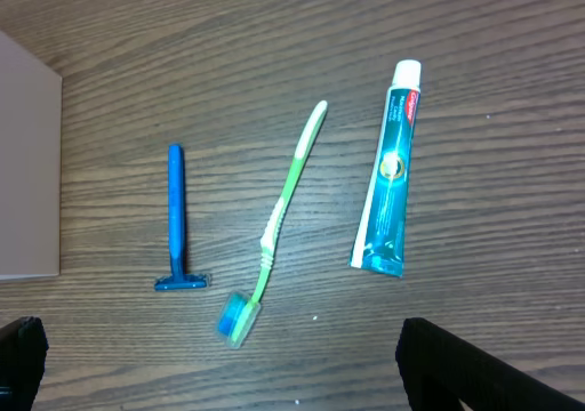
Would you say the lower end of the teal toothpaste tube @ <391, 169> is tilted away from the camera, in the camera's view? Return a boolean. False
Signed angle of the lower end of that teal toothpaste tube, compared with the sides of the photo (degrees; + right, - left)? -9
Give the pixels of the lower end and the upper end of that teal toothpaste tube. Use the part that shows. <374, 271> and <409, 59>
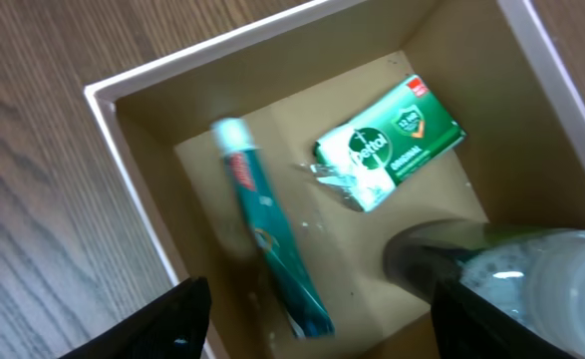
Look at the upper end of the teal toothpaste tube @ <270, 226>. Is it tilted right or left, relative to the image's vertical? Left.
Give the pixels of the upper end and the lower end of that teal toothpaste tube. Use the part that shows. <225, 118> and <318, 340>
